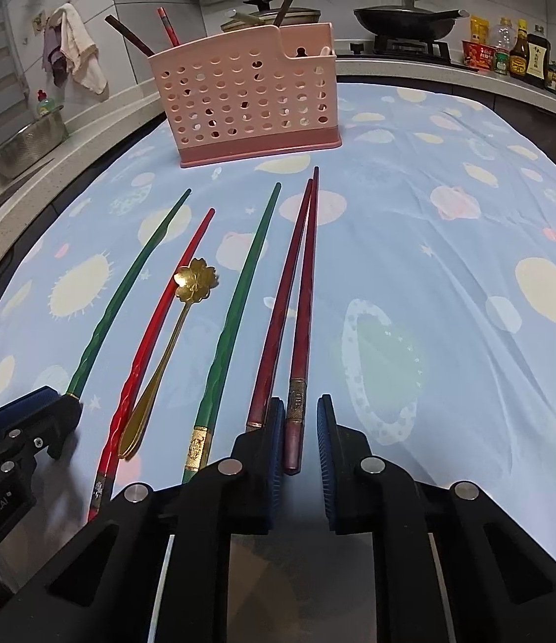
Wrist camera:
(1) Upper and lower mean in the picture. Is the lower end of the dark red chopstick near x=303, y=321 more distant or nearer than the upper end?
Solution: nearer
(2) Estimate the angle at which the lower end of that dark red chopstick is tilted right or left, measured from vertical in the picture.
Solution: left by 5 deg
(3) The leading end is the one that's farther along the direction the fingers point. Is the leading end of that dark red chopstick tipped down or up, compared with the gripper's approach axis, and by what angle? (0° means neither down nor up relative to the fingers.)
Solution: up by 41 deg
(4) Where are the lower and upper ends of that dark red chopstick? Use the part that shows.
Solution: x=291, y=475 and x=315, y=167
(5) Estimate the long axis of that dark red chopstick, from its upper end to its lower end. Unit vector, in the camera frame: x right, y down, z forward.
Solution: (-0.11, 0.81, -0.58)
